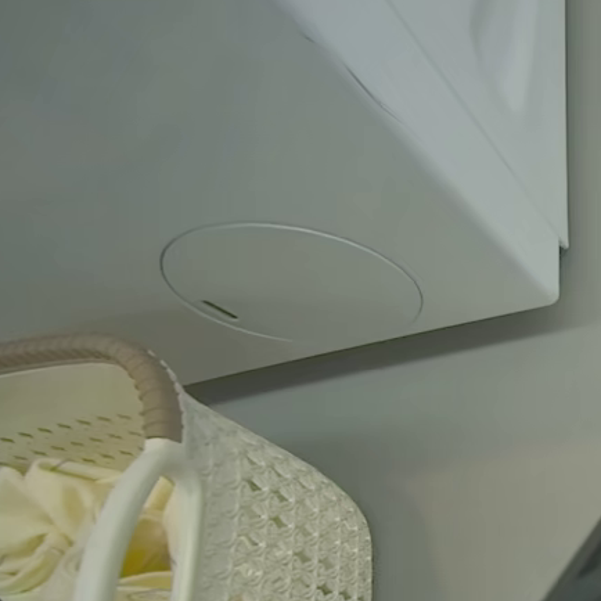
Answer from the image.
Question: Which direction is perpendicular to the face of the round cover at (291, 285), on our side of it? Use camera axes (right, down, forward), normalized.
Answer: (-0.11, 0.85, -0.51)

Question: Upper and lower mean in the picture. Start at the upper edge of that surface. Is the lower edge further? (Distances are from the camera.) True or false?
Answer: True.

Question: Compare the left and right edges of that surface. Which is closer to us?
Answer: The right edge.

